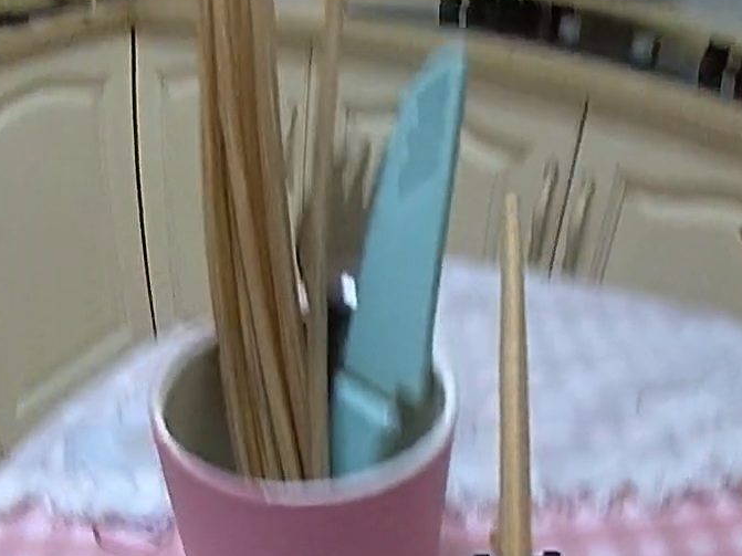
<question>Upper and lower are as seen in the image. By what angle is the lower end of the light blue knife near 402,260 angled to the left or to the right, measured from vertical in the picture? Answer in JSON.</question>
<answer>{"direction": "left", "degrees": 11}</answer>
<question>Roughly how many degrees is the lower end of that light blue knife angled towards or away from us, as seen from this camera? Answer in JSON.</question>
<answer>{"direction": "none", "degrees": 0}</answer>
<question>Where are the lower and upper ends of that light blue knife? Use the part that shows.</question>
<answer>366,480 and 447,43</answer>
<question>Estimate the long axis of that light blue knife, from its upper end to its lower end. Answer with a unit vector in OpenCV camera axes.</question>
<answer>(-0.17, 0.99, 0.04)</answer>
